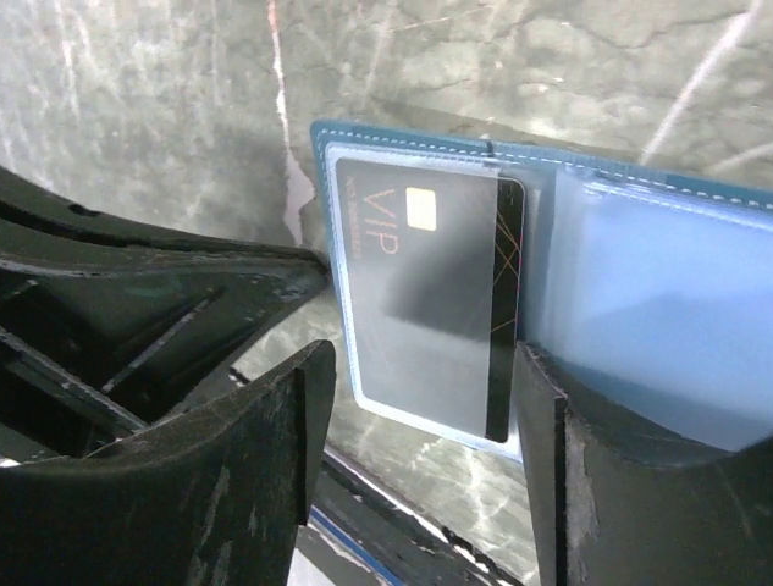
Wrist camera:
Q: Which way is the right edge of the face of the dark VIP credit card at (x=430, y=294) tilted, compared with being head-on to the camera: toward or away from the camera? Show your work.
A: Normal (right, down, forward): [-0.55, 0.44, -0.71]
Result: toward the camera
